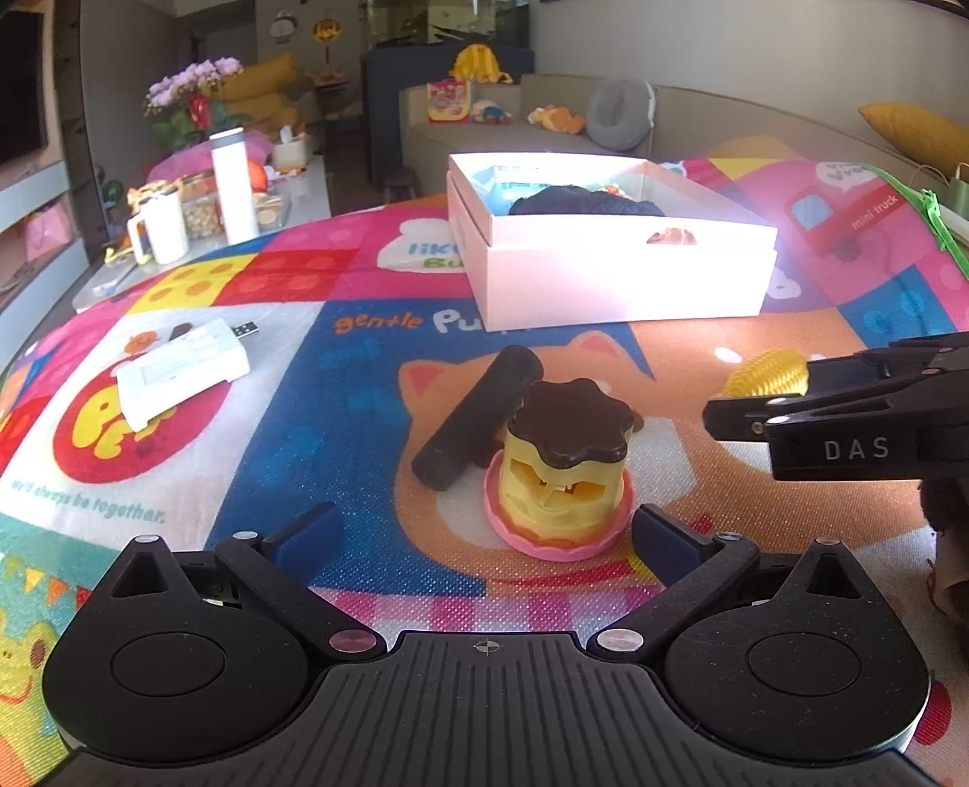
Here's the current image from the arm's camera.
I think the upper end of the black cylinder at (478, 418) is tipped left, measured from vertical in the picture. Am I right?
no
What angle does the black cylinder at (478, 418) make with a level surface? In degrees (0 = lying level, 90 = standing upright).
6°
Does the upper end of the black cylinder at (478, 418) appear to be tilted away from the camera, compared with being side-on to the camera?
yes
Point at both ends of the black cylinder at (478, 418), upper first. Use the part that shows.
(530, 350) and (425, 485)
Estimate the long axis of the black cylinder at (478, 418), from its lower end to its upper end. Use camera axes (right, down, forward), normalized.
x=0.51, y=-0.63, z=0.59
